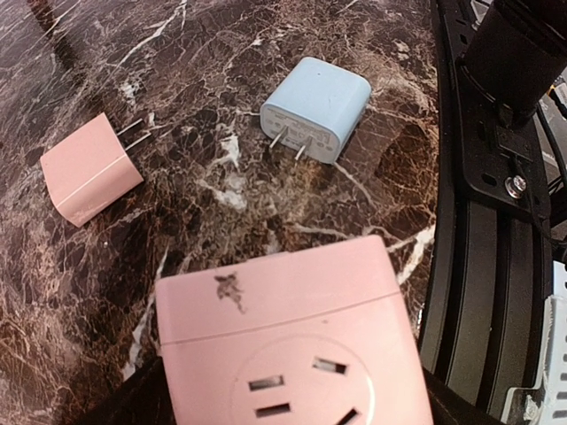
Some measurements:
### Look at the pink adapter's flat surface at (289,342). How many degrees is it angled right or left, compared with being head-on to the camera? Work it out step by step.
Normal (right, down, forward): [0.02, -0.35, -0.93]
Result: Right by 2 degrees.

